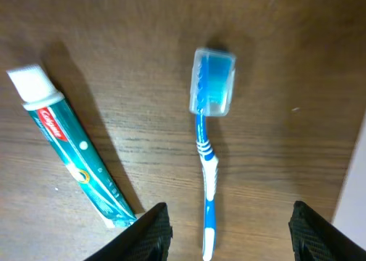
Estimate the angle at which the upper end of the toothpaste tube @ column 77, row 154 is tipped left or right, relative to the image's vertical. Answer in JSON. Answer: {"direction": "left", "degrees": 34}
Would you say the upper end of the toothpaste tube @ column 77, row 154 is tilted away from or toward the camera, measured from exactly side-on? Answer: Toward.
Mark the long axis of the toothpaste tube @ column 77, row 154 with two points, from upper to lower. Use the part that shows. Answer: column 19, row 68 and column 126, row 227
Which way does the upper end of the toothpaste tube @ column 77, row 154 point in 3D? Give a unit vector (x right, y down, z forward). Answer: [-0.27, -0.83, -0.49]
